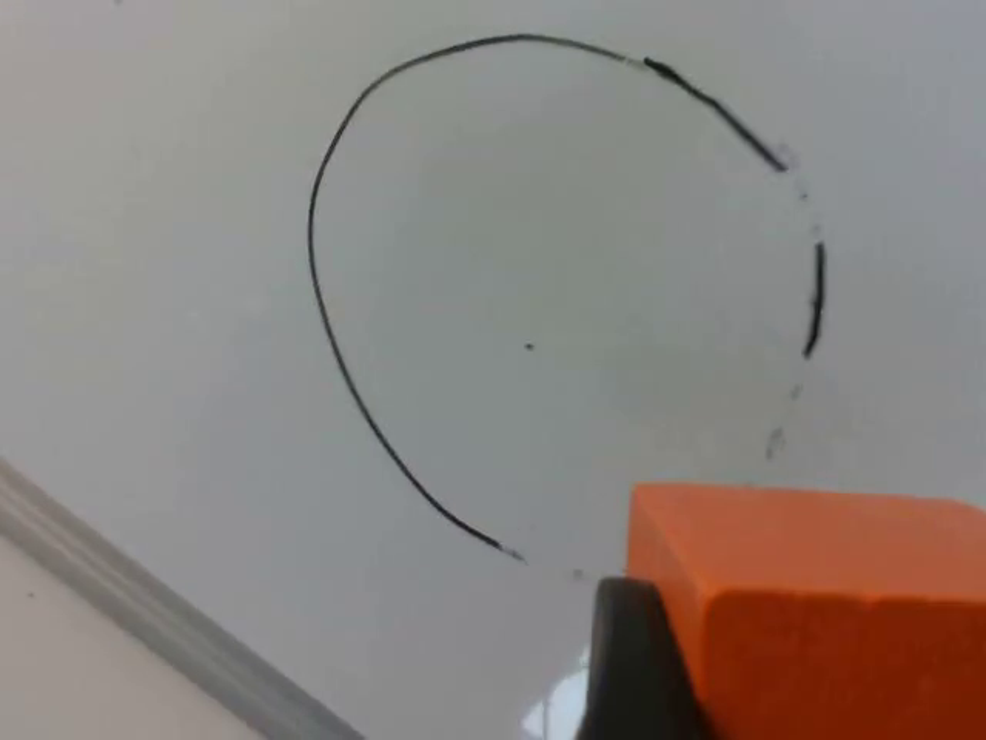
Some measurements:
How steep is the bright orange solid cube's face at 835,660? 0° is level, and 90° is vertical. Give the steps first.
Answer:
Normal (right, down, forward): (-0.01, 0.03, -1.00)
Up: (-0.08, -0.03, -1.00)
Result: 5 degrees
